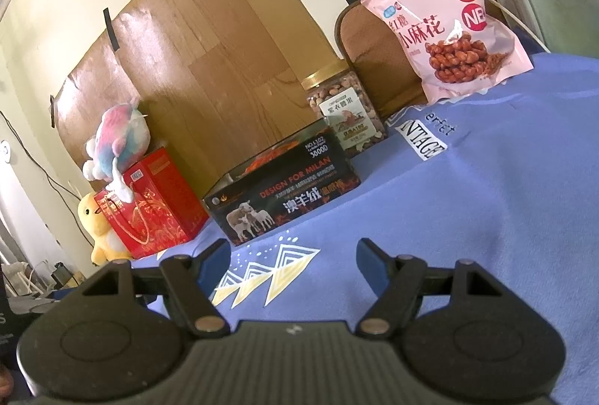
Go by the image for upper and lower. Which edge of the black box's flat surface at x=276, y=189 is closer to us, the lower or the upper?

the upper edge

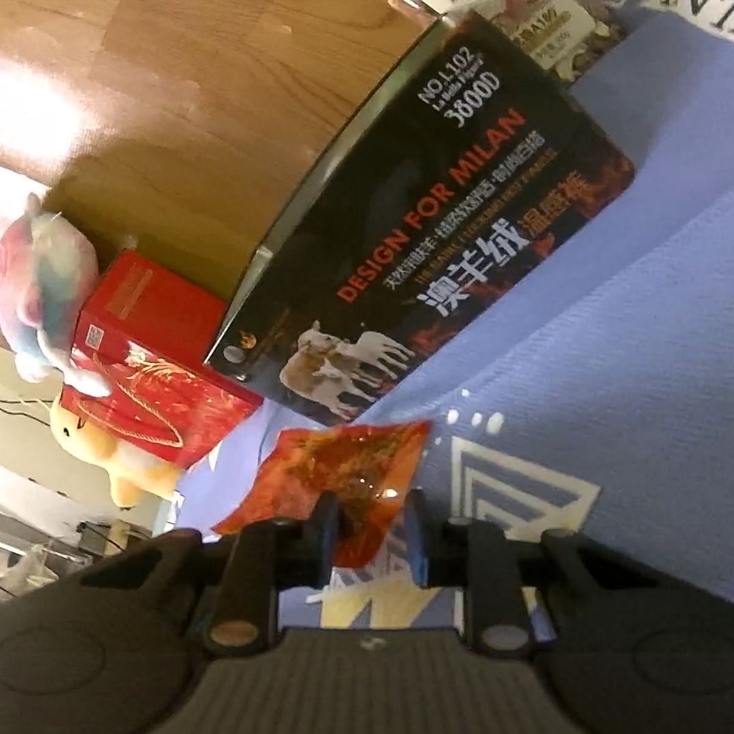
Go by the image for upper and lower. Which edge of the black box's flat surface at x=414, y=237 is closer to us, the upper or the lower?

the upper edge

